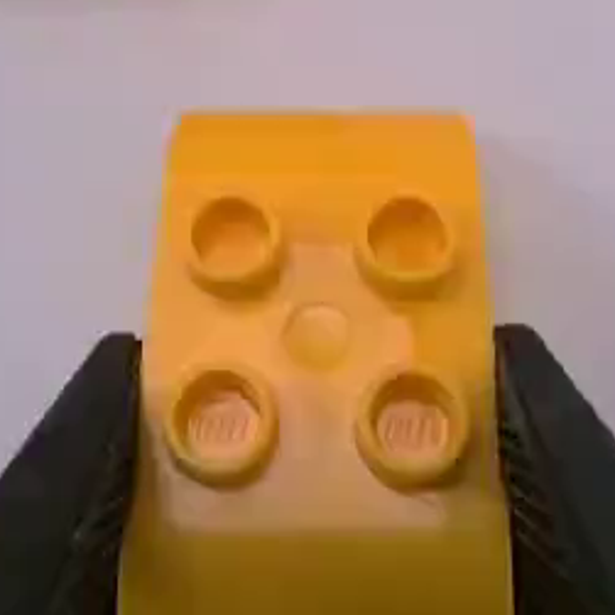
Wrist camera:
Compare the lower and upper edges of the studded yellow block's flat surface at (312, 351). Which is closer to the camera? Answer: The lower edge
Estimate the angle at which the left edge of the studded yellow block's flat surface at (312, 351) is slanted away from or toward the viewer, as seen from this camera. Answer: Away from the viewer by 2°
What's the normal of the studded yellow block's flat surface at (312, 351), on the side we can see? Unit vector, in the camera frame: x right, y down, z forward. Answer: x=-0.03, y=-0.30, z=-0.95
